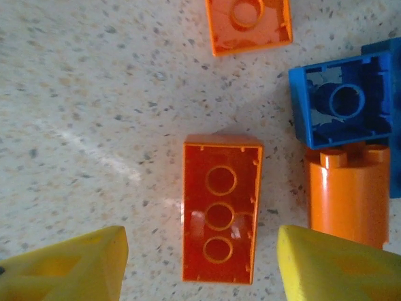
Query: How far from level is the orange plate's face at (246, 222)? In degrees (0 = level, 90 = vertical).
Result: 4 degrees
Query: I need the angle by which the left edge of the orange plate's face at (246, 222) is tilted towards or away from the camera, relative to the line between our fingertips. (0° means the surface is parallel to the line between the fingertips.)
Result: 6 degrees away from the camera
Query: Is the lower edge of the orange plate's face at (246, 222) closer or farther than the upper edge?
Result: farther
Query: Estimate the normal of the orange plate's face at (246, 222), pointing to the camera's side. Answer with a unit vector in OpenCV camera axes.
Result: [-0.10, 0.26, -0.96]
